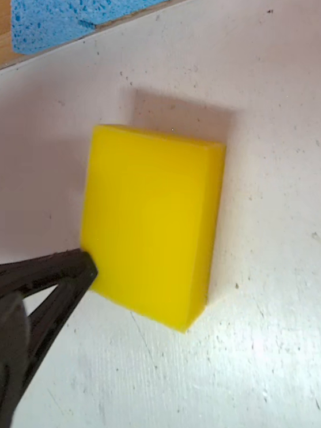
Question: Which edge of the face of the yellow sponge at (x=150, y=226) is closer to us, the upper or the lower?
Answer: the upper edge

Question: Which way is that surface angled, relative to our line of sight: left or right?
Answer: left

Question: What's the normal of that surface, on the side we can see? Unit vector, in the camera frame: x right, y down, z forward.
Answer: [-0.51, 0.19, -0.84]

